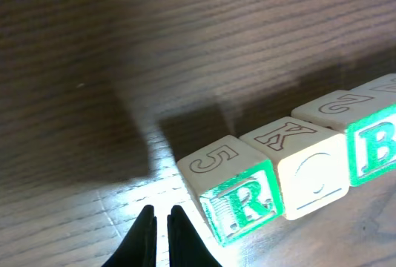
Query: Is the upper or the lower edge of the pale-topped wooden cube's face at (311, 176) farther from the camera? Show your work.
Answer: Normal (right, down, forward): [0.36, 0.26, -0.90]
Result: lower
